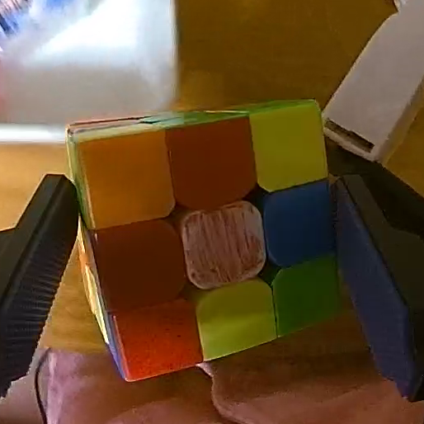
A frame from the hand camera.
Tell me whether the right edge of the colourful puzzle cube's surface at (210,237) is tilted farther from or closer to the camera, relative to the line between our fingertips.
farther
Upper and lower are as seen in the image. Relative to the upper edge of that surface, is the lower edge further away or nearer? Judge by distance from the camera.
further away
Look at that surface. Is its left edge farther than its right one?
nope
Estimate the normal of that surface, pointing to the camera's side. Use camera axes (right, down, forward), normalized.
(0.33, 0.22, -0.92)
